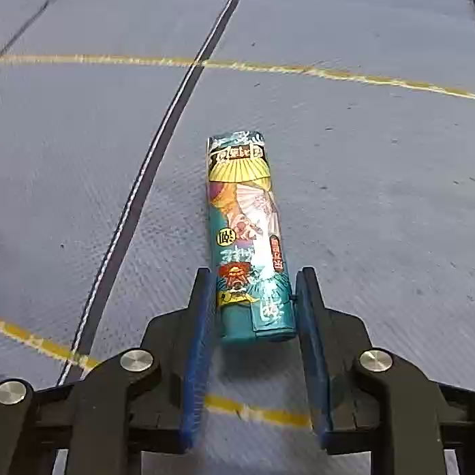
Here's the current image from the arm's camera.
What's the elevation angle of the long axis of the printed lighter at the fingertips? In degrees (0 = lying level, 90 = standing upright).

0 degrees

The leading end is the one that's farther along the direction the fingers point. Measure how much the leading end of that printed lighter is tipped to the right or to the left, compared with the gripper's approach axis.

left by 8 degrees

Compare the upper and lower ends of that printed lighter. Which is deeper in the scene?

upper

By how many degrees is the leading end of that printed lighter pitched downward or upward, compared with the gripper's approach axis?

up by 37 degrees

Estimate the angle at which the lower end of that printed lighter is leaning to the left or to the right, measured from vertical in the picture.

right by 7 degrees

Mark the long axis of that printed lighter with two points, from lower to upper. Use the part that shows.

259,342 and 233,132

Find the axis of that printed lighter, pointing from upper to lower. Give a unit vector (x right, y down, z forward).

(0.09, 0.87, -0.49)

